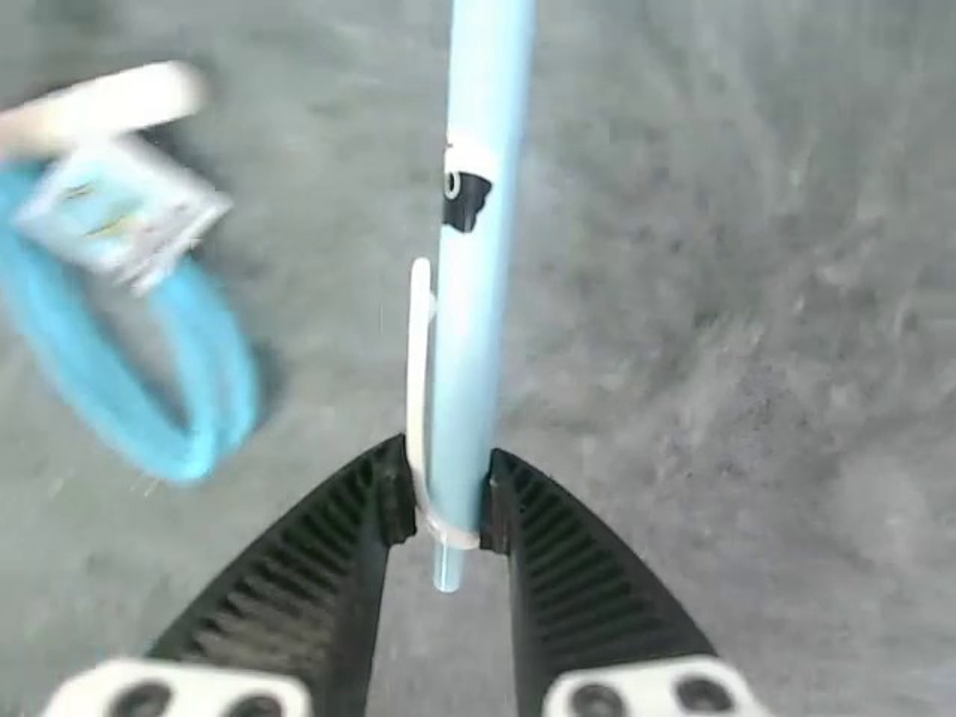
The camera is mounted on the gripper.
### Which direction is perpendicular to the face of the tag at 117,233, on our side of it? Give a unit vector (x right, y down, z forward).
(0.28, 0.63, -0.72)

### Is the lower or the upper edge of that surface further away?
the lower edge

